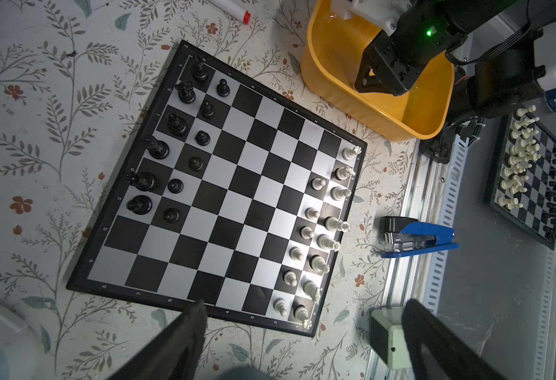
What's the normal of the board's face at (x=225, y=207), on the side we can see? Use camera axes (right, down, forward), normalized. x=0.23, y=-0.05, z=-0.97
